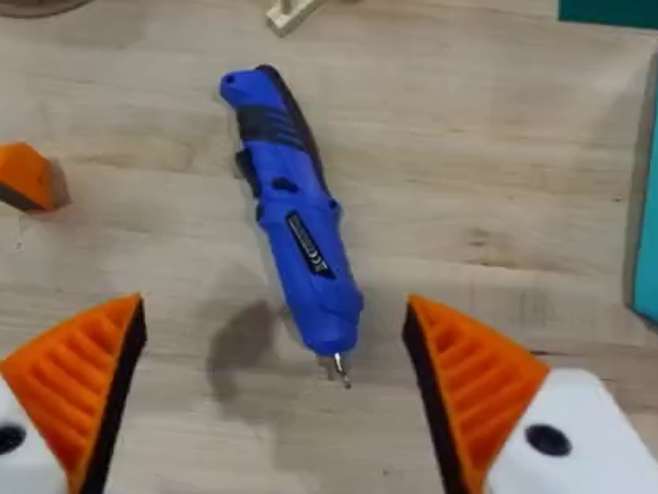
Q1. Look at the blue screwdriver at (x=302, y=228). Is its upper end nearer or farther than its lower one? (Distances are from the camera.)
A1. Farther

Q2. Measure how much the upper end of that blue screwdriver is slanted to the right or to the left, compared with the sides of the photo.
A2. To the left by 16°

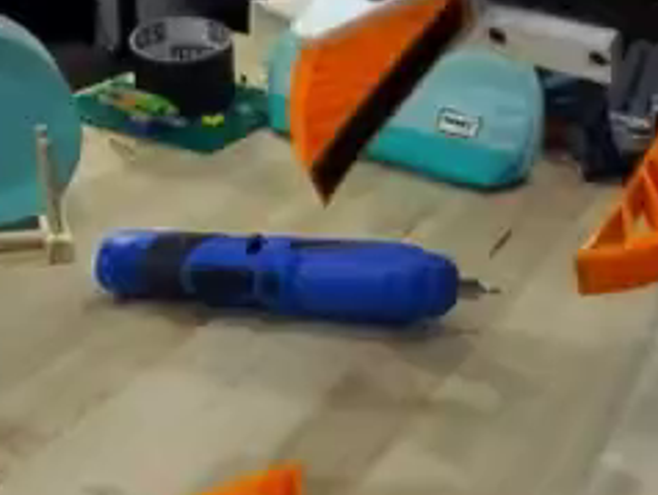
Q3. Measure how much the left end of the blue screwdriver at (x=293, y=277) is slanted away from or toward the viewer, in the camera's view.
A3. Away from the viewer by 6°

